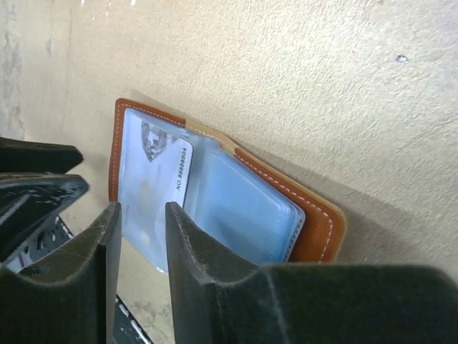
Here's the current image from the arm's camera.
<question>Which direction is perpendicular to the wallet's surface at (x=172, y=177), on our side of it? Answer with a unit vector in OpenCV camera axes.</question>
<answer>(-0.65, 0.17, -0.74)</answer>
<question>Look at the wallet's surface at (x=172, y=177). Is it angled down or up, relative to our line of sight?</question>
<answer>down</answer>
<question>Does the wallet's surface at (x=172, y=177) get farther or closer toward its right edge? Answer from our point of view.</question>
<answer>closer</answer>
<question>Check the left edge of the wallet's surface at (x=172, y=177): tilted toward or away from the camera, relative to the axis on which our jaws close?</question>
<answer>away</answer>
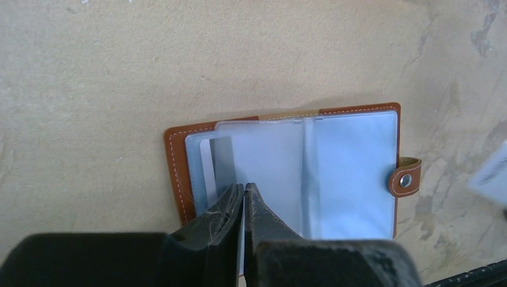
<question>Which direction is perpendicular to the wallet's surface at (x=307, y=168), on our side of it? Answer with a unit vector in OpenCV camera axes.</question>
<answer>(0.31, 0.18, -0.93)</answer>
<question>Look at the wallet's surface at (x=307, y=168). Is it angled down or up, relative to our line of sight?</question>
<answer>down</answer>
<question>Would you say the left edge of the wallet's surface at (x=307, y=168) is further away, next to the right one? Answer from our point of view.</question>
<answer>no</answer>
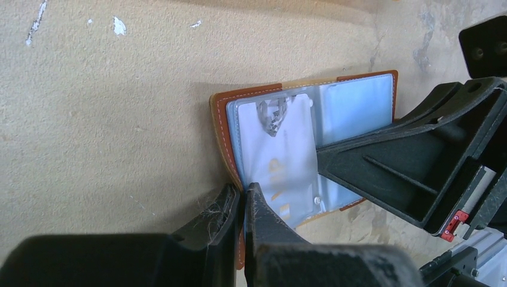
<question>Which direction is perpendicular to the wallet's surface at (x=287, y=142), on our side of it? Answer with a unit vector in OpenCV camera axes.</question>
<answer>(0.47, 0.15, -0.87)</answer>
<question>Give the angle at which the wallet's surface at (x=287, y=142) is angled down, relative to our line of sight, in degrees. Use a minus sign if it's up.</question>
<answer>11</answer>
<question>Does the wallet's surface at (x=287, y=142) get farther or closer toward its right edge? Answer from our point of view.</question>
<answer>farther</answer>
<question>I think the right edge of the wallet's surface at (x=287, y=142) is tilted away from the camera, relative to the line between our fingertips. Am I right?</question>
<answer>yes</answer>
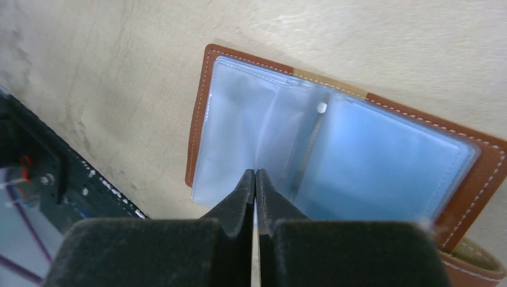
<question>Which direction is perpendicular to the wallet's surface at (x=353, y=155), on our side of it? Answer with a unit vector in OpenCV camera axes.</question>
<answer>(-0.46, 0.19, -0.87)</answer>
